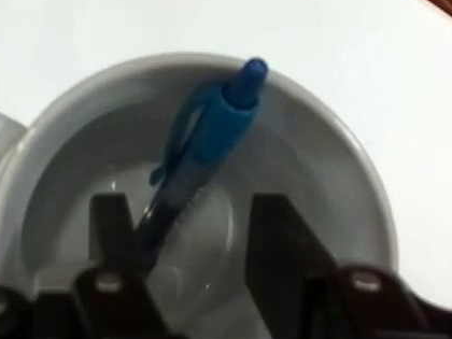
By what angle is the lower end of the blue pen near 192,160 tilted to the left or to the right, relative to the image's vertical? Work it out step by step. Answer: Ends: lower 132,261; upper 254,56
Result: 31 degrees left.
